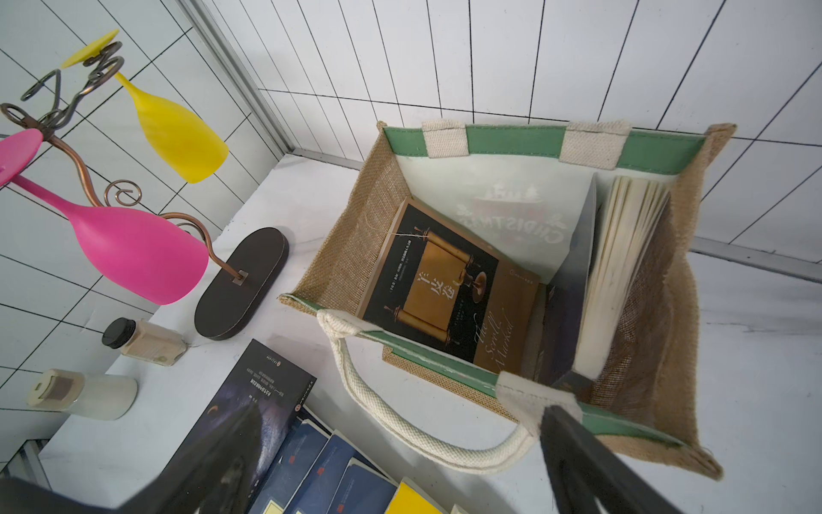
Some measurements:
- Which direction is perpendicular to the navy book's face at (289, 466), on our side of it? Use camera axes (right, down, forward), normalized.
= [-0.09, -0.47, -0.88]
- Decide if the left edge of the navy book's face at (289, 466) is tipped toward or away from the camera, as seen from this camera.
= away from the camera
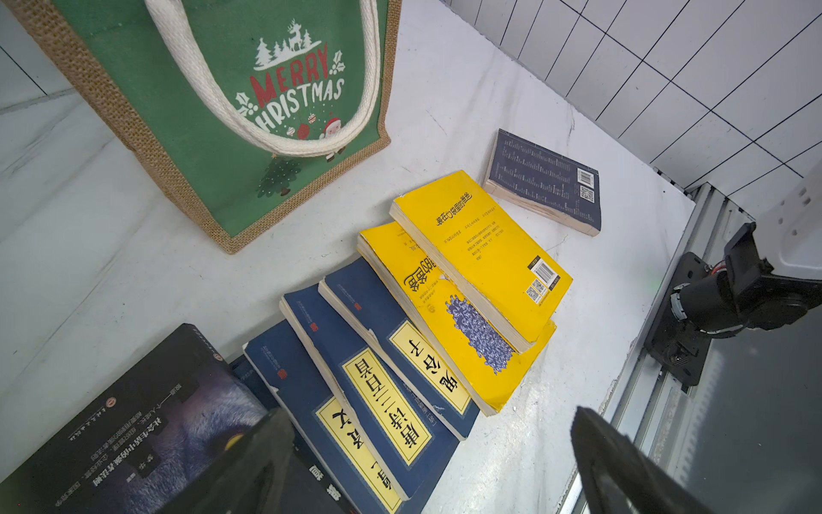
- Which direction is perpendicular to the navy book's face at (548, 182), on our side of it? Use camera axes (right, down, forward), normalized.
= [0.18, -0.48, -0.86]
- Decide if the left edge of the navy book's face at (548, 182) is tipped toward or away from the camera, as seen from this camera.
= toward the camera
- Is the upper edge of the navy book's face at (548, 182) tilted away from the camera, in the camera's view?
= yes
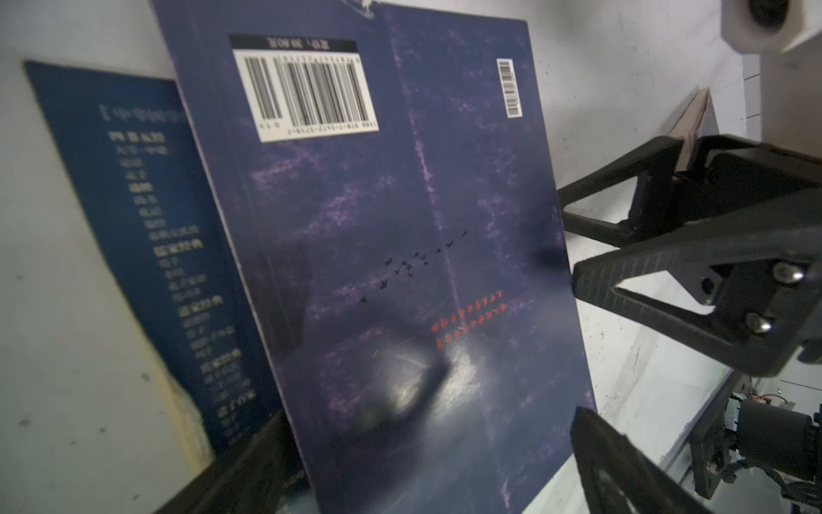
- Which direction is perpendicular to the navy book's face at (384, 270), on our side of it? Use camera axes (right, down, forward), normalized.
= [0.47, -0.02, -0.88]
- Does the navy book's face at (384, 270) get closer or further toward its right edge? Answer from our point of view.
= further
